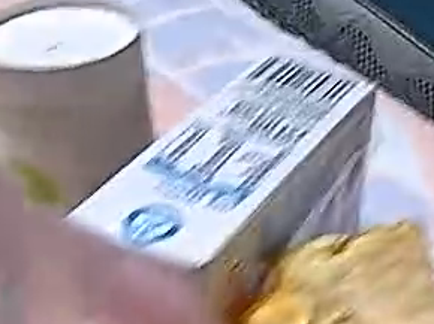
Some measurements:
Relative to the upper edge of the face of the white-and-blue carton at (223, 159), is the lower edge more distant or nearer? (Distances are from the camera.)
Nearer.

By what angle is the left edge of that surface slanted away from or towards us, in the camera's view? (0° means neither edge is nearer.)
0°.

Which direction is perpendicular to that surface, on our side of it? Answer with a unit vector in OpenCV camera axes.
(-0.01, -0.82, -0.57)

